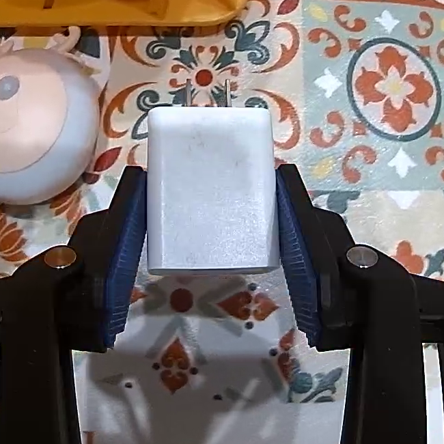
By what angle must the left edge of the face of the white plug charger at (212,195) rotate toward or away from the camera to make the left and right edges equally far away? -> Turn it 1 degree away from the camera
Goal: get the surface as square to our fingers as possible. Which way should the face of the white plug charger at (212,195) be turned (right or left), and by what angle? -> Turn it 1 degree left
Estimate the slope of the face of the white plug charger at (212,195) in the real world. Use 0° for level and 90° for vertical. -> 10 degrees
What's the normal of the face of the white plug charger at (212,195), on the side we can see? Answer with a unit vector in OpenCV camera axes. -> x=0.05, y=0.03, z=-1.00
